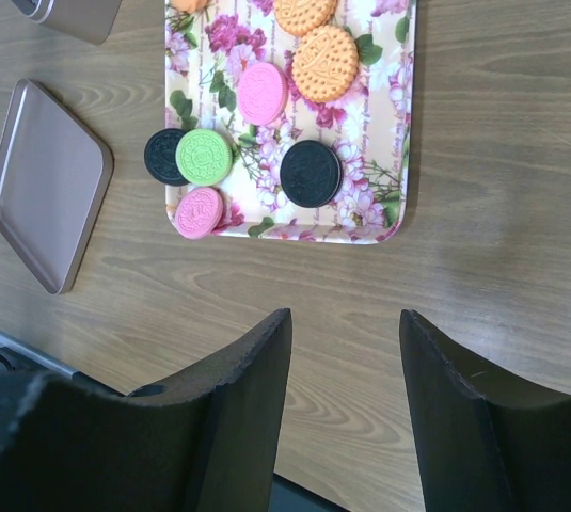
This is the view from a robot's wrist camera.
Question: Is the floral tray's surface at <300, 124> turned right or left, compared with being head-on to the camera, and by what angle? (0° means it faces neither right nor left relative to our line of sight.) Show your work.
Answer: Normal (right, down, forward): [-0.58, 0.07, -0.81]
Result: Left by 34 deg.

